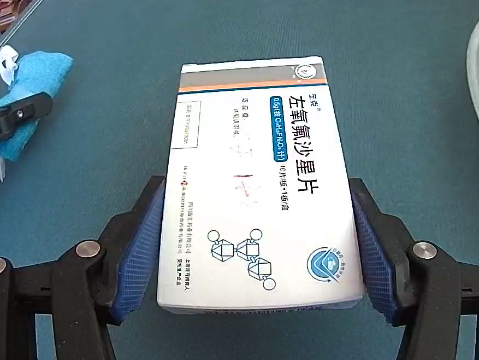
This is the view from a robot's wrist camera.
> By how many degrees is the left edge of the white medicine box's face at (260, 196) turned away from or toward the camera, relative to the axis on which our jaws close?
Away from the camera by 4 degrees
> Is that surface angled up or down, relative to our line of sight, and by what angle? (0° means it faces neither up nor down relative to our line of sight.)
Up by 22 degrees
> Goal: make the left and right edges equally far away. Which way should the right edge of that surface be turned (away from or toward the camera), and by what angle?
Turn it away from the camera by 3 degrees
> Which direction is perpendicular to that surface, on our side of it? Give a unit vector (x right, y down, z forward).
(-0.10, -0.42, -0.90)
